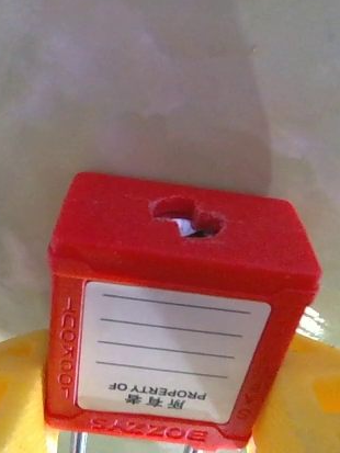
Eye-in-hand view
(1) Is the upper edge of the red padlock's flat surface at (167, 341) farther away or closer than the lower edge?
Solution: Closer.
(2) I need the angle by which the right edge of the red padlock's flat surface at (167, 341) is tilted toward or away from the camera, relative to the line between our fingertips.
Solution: Toward by 1°.
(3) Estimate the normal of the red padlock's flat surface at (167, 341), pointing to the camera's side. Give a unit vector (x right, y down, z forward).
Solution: x=0.01, y=0.52, z=-0.85
